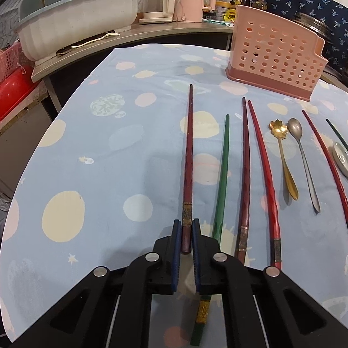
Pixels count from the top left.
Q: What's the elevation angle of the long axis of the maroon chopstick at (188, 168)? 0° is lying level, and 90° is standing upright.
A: 1°
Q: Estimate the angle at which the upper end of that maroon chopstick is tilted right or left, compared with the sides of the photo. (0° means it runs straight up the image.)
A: 2° right
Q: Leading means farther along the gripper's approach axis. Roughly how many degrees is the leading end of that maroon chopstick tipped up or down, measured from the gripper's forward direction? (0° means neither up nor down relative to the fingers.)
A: 43° up
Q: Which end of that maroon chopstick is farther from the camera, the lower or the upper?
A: upper
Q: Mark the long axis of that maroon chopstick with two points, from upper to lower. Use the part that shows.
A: (191, 84) and (185, 253)
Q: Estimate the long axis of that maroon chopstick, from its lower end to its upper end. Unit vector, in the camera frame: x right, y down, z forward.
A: [0.07, -0.83, 0.55]
